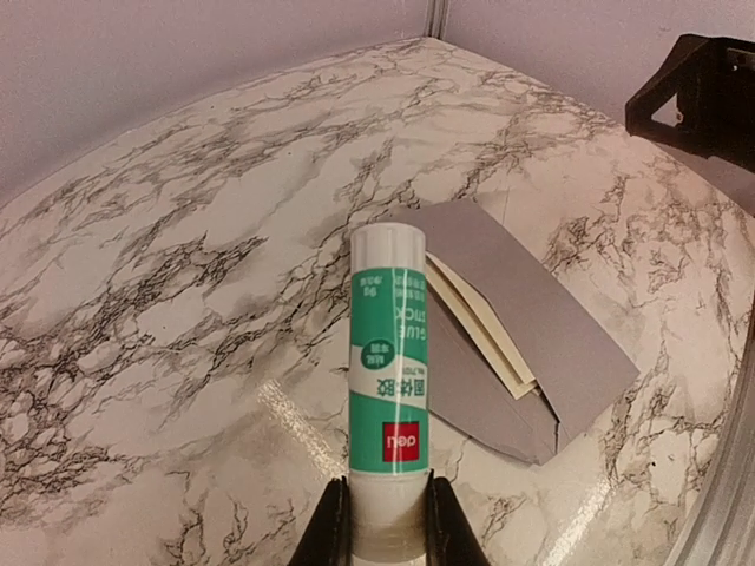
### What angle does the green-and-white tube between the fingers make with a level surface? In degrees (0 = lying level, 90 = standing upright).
23°

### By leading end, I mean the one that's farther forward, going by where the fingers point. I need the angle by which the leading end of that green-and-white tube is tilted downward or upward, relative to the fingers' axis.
up by 51°

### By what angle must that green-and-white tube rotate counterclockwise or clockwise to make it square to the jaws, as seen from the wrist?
0°

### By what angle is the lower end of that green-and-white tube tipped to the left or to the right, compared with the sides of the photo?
right by 1°

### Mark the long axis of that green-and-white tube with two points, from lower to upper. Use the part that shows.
(391, 562) and (385, 223)

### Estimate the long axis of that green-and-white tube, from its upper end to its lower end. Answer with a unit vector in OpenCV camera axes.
[0.01, 0.96, -0.28]

